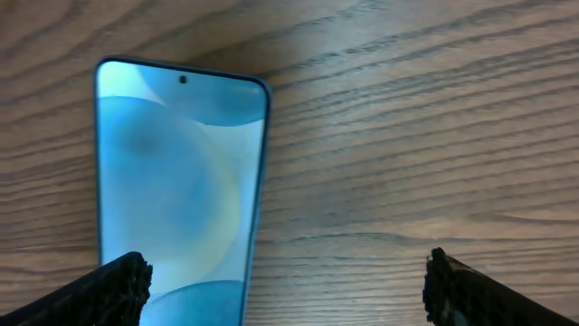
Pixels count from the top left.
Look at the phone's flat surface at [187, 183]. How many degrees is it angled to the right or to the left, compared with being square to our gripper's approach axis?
Right by 2 degrees.
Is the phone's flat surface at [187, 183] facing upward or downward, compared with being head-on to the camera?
Down.
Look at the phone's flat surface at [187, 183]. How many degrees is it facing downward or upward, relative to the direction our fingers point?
Up by 10 degrees.
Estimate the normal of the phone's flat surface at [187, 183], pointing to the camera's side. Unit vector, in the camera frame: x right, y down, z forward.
(0.03, 0.28, -0.96)
